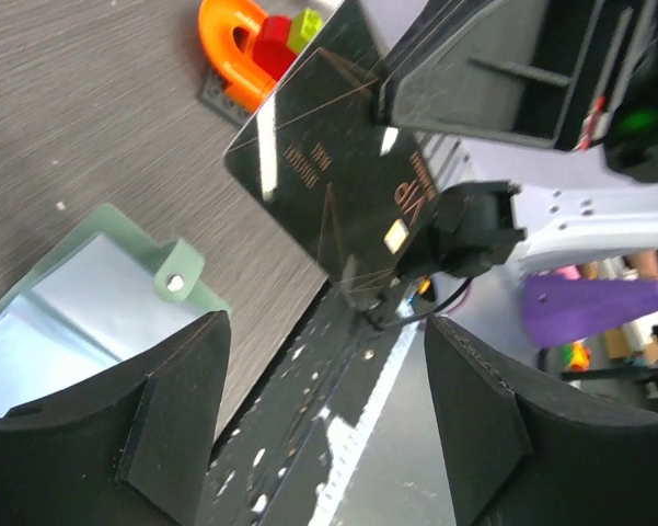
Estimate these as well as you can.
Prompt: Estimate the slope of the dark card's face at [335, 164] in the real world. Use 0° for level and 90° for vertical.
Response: 31°.

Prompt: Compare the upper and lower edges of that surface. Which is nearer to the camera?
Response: Upper.

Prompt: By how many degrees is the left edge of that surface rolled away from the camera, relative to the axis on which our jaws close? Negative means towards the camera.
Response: -38

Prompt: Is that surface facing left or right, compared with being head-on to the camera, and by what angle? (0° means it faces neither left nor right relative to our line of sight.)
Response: Right by 39°.

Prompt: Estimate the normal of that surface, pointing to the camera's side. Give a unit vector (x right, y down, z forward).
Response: (0.61, 0.31, -0.73)

